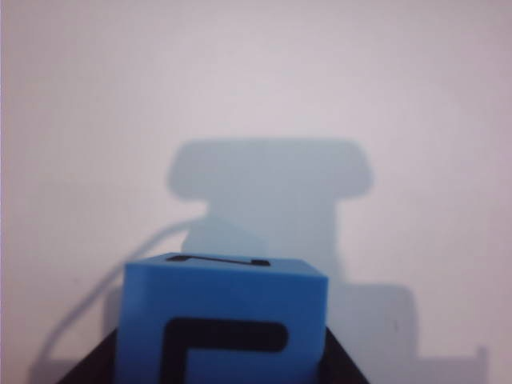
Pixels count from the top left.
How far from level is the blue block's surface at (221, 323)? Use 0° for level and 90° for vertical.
3 degrees
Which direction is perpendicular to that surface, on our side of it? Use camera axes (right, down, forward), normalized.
(0.02, -0.13, -0.99)
